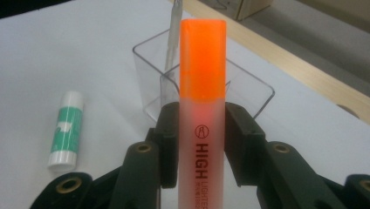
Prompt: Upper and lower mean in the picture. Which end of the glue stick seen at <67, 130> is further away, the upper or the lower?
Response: upper

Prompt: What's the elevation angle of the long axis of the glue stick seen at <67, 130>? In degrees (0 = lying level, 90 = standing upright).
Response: 1 degree

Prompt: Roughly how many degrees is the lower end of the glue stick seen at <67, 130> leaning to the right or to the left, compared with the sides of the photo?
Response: 8 degrees left

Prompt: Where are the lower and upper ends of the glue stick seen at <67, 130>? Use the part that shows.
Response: <61, 171> and <72, 91>

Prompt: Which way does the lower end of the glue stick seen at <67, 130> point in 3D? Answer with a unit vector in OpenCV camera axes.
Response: (0.22, 0.81, -0.55)

